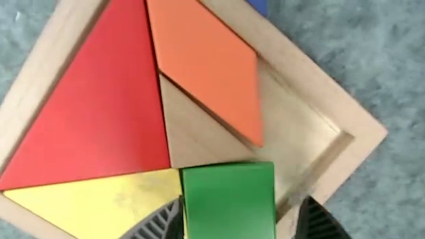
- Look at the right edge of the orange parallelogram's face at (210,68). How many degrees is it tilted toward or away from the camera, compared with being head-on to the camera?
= 5° away.
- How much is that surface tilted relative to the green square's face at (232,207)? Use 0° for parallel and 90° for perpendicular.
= 8°.
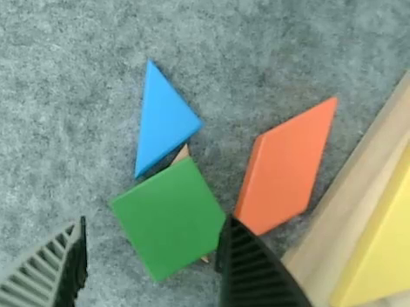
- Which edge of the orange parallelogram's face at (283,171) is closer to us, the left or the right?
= Left.
